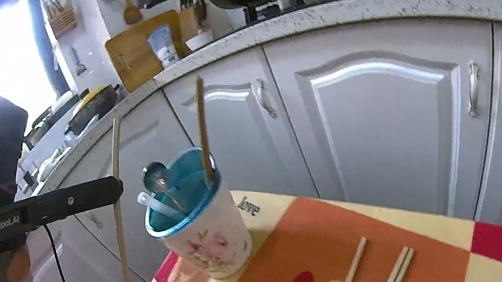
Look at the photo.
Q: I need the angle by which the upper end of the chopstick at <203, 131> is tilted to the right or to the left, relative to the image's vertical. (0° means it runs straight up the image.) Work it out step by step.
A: Ends: upper <199, 76>; lower <211, 187>
Result: 6 degrees to the left
